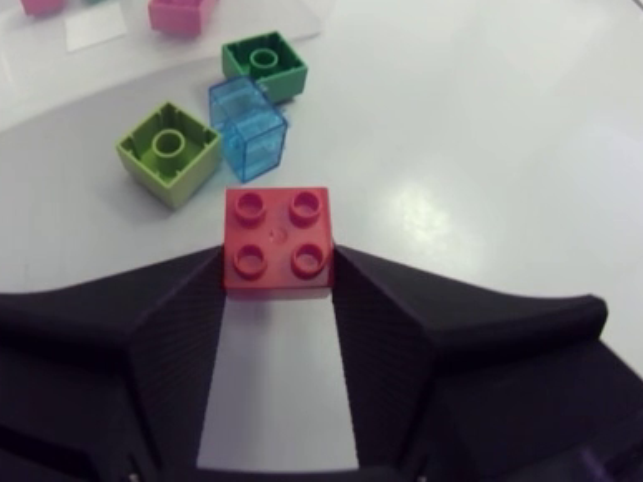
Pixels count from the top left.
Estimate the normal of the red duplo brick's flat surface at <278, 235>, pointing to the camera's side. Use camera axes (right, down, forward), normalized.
(0.13, -0.33, -0.93)

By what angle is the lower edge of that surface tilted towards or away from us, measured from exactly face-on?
20° towards

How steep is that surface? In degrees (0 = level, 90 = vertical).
4°

